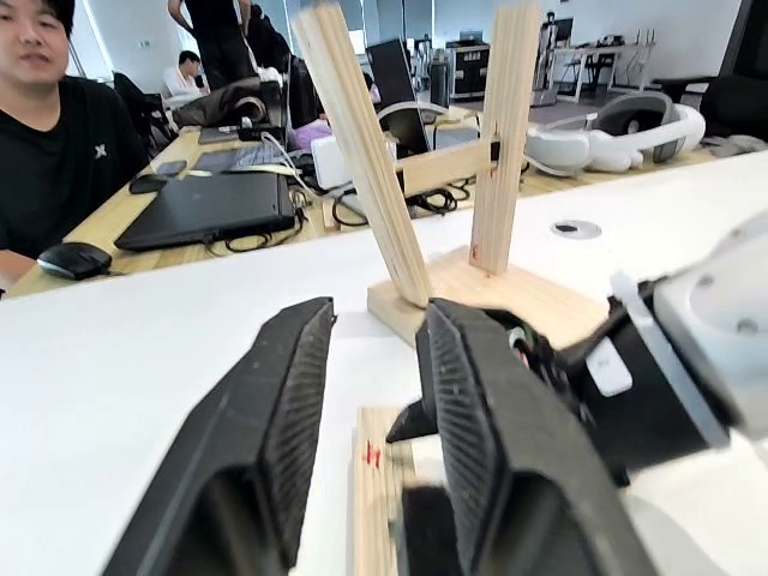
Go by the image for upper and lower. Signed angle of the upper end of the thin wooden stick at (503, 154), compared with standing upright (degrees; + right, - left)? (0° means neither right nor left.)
1
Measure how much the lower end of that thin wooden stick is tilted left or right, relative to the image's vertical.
Left by 6°
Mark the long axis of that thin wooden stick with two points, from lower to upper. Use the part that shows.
(489, 272) and (520, 4)
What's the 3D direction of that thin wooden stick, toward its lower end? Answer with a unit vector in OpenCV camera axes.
x=-0.01, y=0.95, z=0.32
